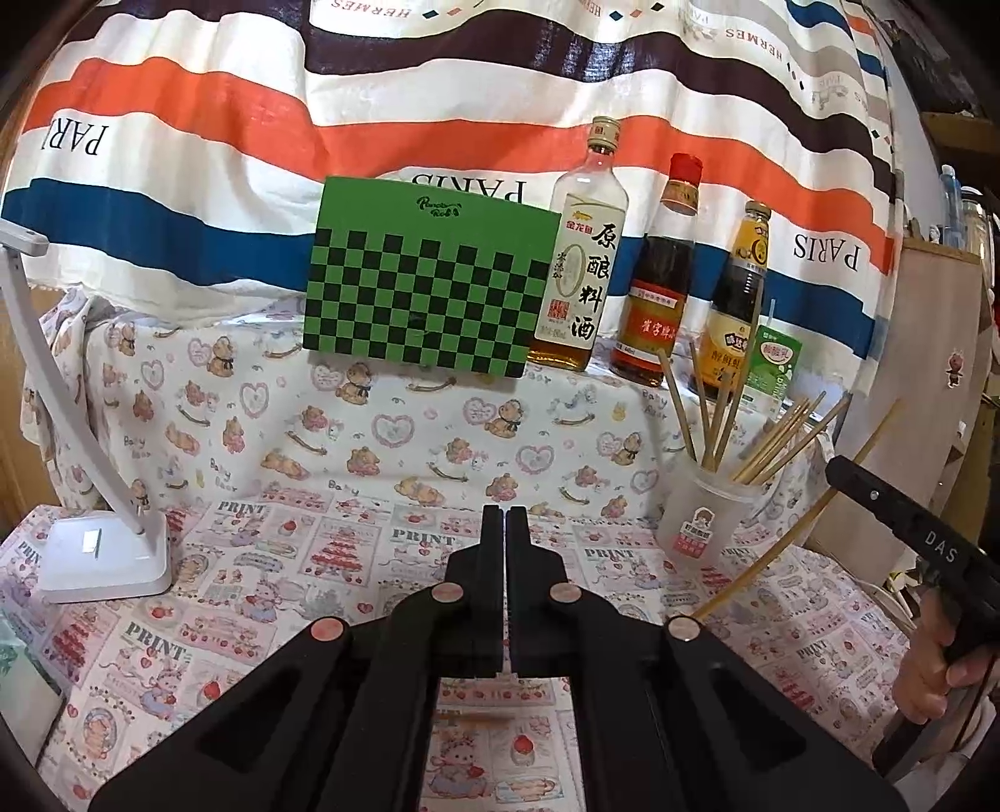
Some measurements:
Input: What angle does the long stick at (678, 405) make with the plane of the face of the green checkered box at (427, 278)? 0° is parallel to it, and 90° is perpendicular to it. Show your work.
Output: Ends: lower (693, 461); upper (660, 349)
Axis, upper to lower (right, down, forward): (0.45, 0.83, 0.32)
Other normal: (0.15, 0.41, -0.90)
Result: 7 deg.
